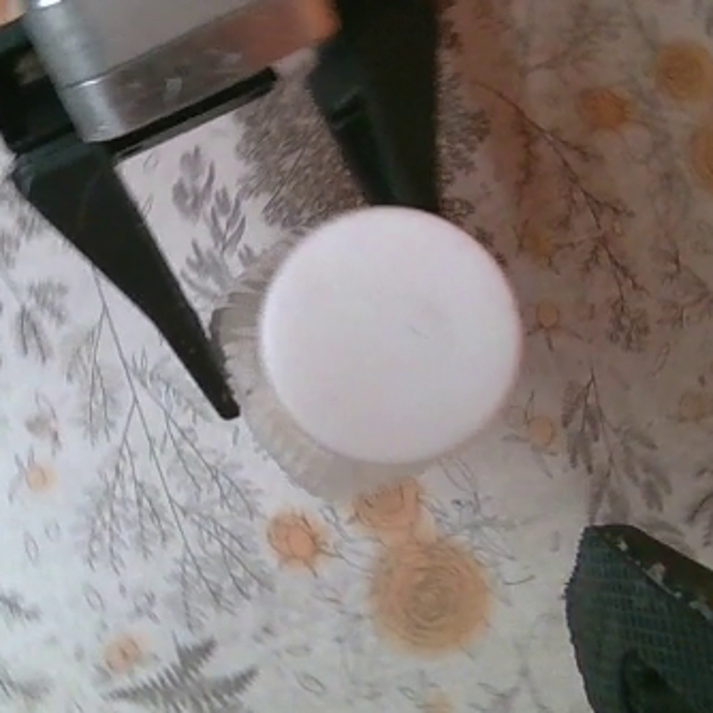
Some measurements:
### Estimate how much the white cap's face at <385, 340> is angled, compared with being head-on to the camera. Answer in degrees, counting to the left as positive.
-11

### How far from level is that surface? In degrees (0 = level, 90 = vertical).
5 deg

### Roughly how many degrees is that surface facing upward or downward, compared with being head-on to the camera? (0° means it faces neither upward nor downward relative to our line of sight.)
upward by 1 deg

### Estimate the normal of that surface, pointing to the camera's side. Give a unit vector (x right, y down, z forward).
(0.16, 0.00, -0.99)

